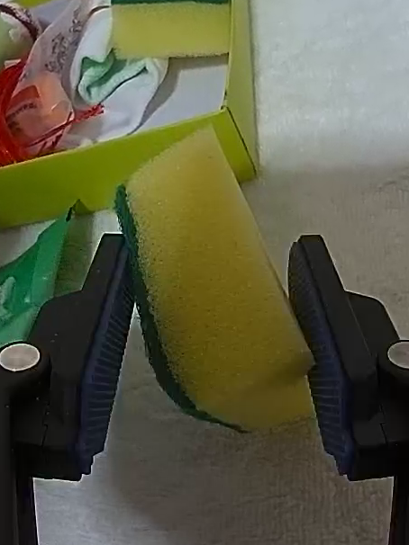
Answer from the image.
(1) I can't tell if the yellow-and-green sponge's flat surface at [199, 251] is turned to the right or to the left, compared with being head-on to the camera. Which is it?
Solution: to the left
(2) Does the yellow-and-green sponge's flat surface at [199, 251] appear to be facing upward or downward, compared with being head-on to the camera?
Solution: upward
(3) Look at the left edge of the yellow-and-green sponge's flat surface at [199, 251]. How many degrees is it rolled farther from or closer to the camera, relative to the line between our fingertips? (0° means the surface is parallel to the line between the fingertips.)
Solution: farther from the camera by 22°
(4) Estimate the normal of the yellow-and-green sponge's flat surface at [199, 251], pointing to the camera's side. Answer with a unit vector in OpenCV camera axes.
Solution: x=-0.37, y=-0.44, z=-0.82
